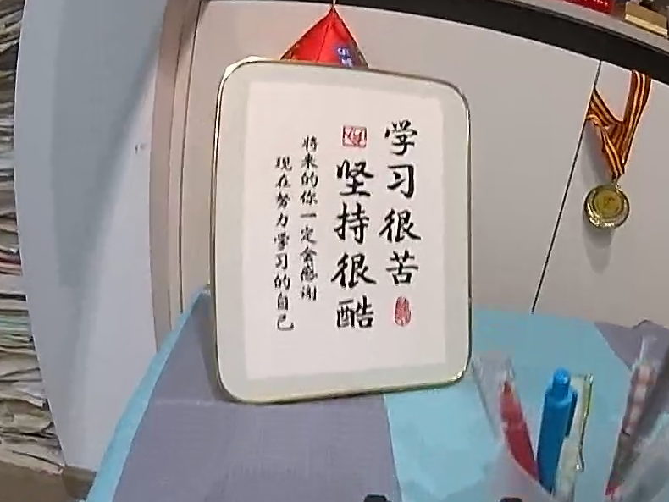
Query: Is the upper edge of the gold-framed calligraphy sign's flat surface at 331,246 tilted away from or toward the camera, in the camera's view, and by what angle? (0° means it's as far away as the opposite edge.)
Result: away by 5 degrees
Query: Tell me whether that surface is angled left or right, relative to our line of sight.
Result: right
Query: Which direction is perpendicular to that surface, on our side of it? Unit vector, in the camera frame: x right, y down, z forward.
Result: [0.27, -0.08, -0.96]
